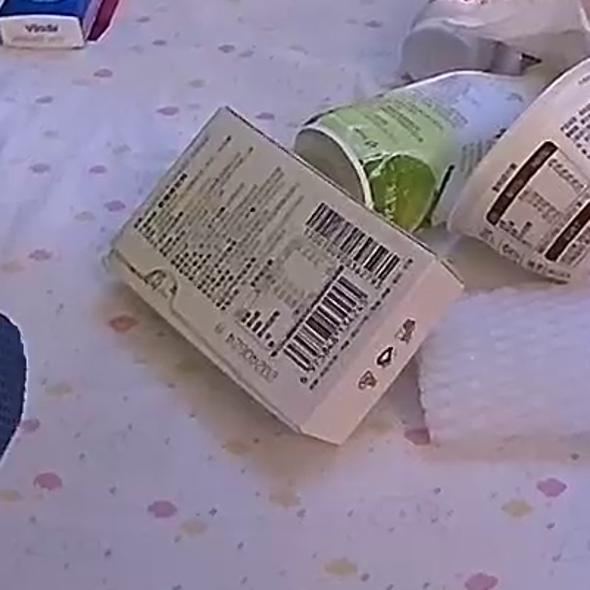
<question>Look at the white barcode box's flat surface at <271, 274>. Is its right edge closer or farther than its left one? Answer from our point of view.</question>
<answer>closer</answer>
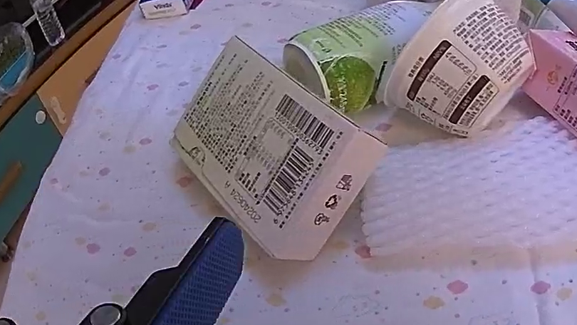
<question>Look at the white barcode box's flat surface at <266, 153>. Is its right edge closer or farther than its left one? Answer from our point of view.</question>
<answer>closer</answer>
